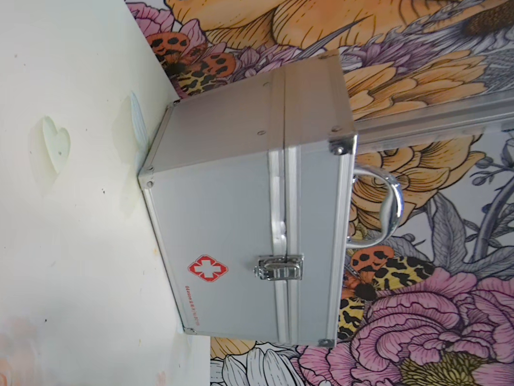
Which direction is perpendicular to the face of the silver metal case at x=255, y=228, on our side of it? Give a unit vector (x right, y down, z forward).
(-0.01, 0.56, -0.83)
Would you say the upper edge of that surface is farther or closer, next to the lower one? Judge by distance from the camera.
closer
